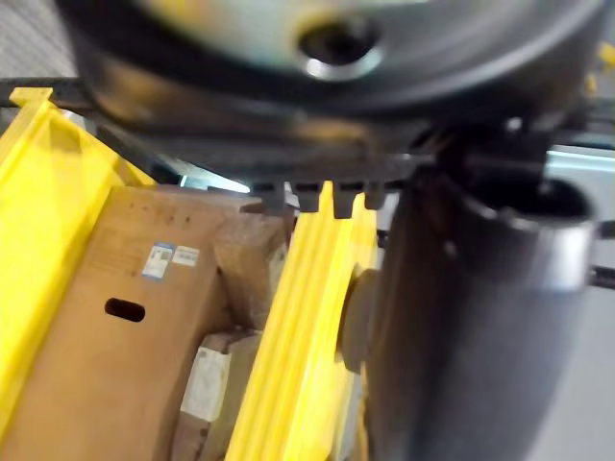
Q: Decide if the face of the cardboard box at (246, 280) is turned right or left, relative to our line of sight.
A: Left
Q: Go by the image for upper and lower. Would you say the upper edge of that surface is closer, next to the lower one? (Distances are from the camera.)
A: Yes
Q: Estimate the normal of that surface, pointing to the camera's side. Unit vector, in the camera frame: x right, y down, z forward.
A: (-0.27, 0.46, -0.85)
